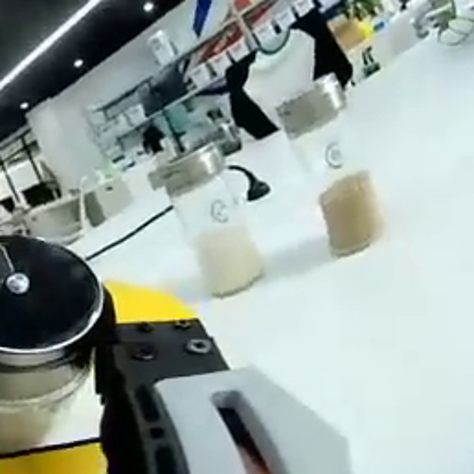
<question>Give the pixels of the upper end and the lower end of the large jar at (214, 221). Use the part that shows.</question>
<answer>(186, 154) and (239, 290)</answer>
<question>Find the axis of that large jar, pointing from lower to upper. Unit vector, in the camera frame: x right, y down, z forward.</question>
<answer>x=-0.36, y=-0.88, z=-0.31</answer>
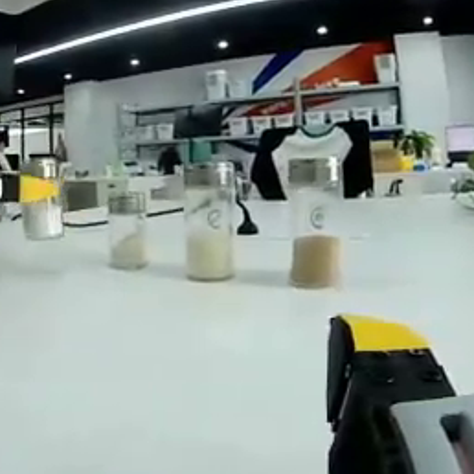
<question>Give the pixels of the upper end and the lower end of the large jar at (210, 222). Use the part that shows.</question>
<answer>(209, 163) and (210, 280)</answer>
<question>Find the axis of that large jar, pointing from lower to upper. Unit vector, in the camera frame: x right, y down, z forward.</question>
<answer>x=-0.01, y=-0.98, z=-0.17</answer>
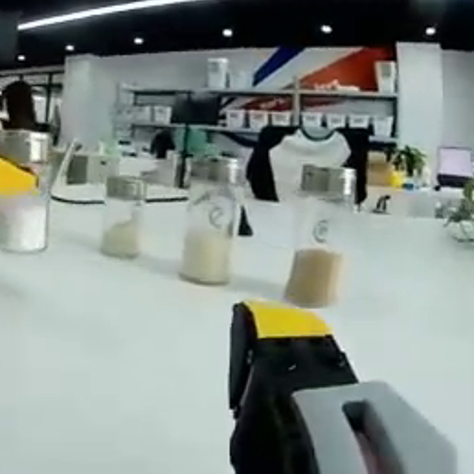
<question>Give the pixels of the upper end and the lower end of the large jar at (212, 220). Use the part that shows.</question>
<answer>(219, 156) and (202, 284)</answer>
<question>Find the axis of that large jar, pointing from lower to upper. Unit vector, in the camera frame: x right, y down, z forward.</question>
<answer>x=0.12, y=-0.97, z=-0.19</answer>
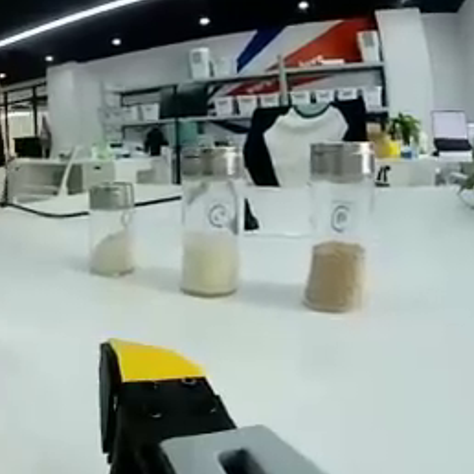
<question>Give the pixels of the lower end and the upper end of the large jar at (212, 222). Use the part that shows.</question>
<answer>(211, 296) and (208, 147)</answer>
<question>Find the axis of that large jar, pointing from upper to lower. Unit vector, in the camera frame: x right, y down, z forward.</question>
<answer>x=0.02, y=0.97, z=0.23</answer>
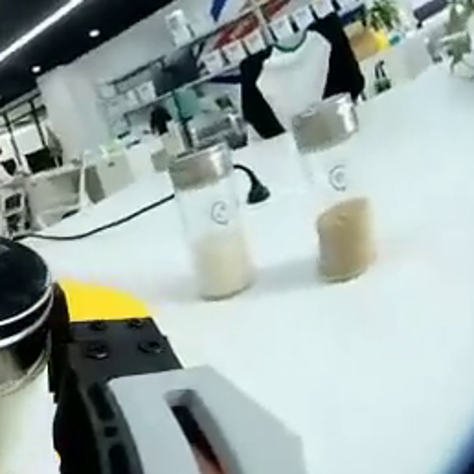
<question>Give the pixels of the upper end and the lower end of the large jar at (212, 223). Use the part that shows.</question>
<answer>(193, 151) and (226, 297)</answer>
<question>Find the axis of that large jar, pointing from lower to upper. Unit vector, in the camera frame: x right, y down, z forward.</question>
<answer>x=-0.24, y=-0.91, z=-0.33</answer>
